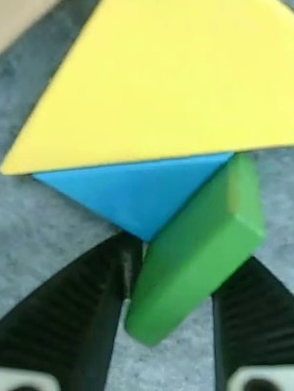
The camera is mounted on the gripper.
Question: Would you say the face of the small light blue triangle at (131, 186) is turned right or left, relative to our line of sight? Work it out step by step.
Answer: Normal (right, down, forward): [-0.14, 0.58, -0.80]
Result: left

